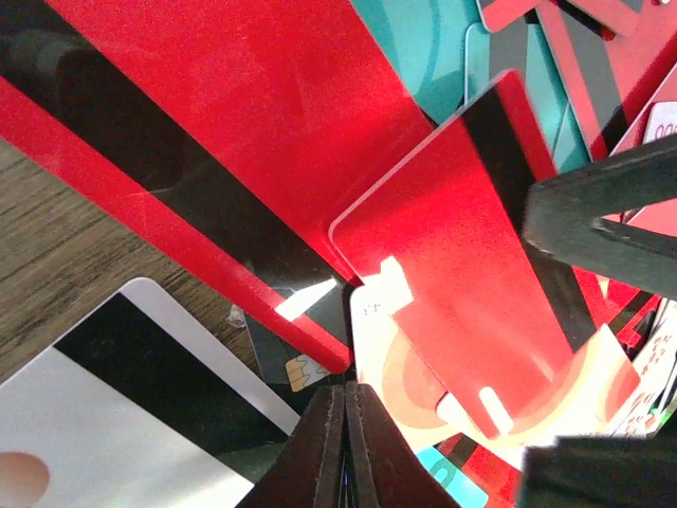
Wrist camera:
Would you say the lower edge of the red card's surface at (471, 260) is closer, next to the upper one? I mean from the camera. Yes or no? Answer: No.
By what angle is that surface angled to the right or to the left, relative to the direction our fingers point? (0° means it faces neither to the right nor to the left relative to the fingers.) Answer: 24 deg to the right.
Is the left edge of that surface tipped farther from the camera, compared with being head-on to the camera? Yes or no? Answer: No.
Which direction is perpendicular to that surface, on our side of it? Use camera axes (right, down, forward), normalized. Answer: (0.39, 0.28, -0.88)
